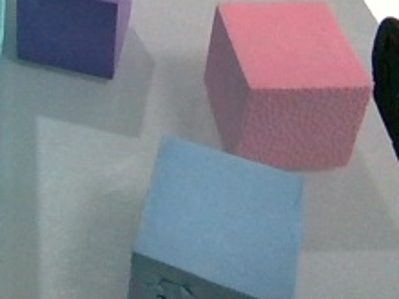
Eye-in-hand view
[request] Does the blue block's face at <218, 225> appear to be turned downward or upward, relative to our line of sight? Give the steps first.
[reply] Normal (right, down, forward): x=0.14, y=-0.63, z=-0.76
Result: up
